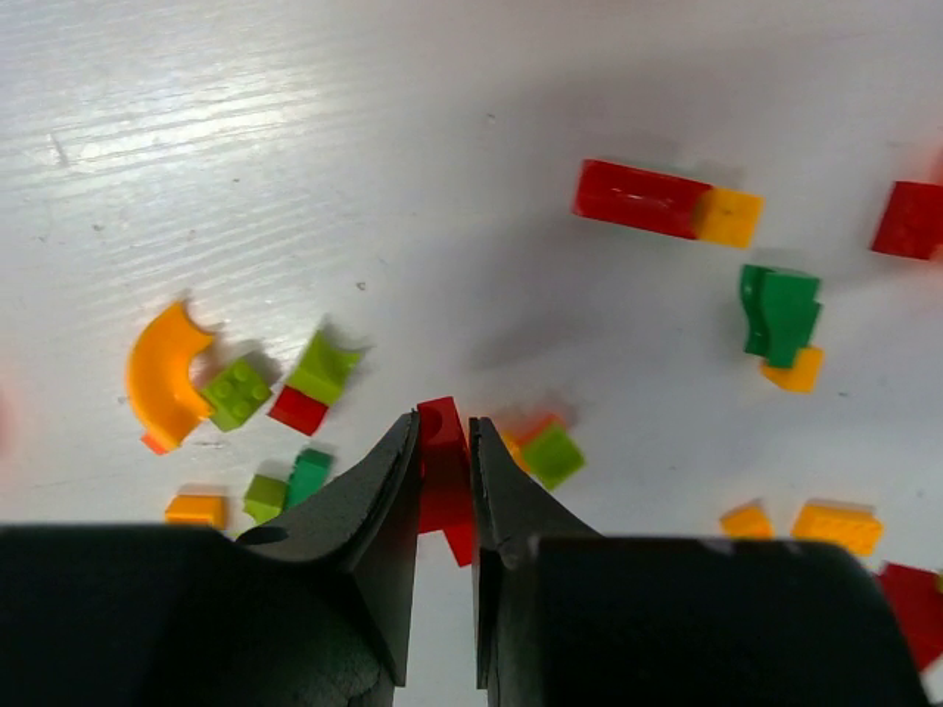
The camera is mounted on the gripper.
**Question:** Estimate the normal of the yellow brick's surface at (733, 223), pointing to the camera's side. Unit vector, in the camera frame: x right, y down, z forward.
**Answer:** (0.06, 0.29, -0.95)

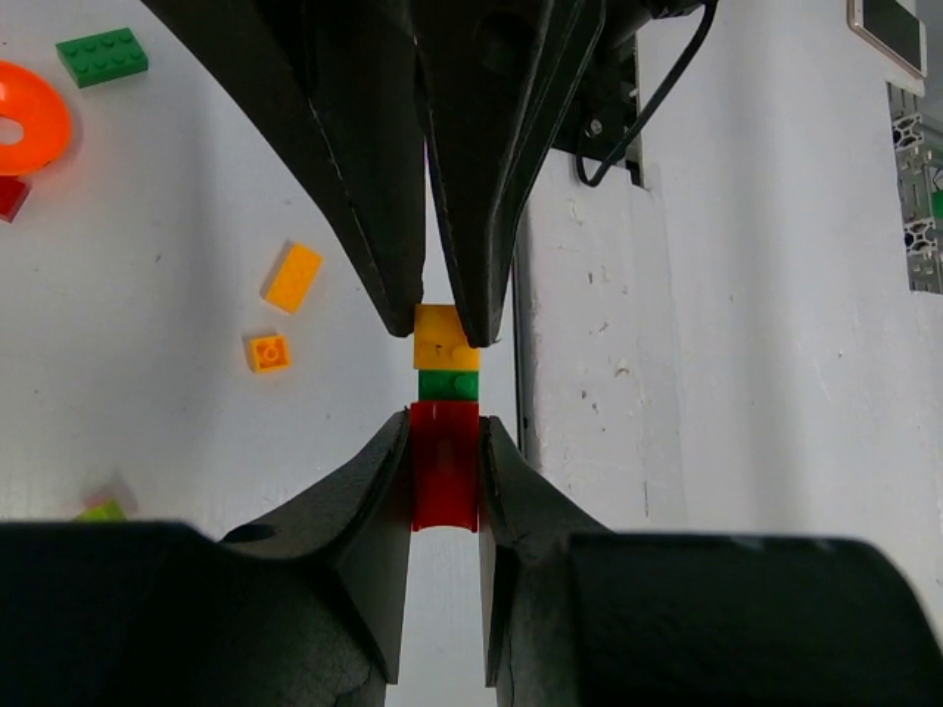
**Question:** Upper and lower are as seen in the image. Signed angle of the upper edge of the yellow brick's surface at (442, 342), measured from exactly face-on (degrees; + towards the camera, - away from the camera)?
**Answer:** 2

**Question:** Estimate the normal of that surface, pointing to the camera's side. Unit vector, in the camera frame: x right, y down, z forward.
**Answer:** (0.02, 0.06, -1.00)

